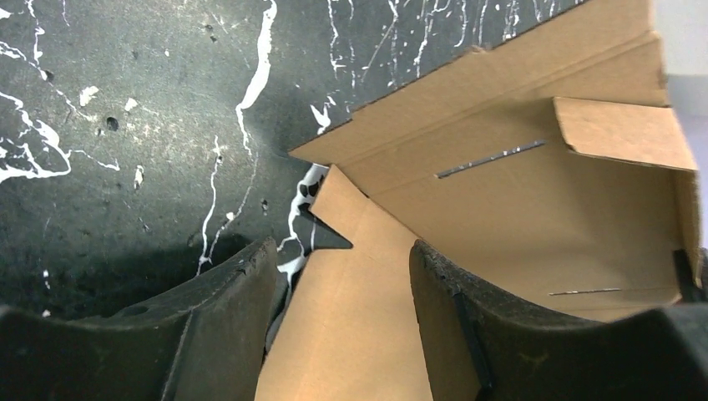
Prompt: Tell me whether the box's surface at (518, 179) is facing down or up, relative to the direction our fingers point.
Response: down

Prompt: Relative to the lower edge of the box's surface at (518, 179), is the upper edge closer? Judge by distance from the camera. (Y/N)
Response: Y

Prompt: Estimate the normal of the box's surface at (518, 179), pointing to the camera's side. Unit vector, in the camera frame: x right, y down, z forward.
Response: x=-0.14, y=0.87, z=-0.47

